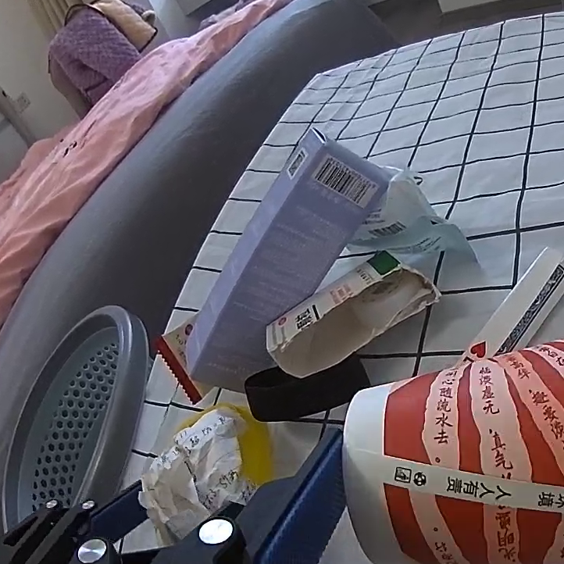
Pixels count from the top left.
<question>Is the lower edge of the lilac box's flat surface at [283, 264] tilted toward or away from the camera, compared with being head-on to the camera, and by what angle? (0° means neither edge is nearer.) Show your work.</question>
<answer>Normal (right, down, forward): x=0.19, y=0.51, z=-0.84
Result: 30° away from the camera</answer>
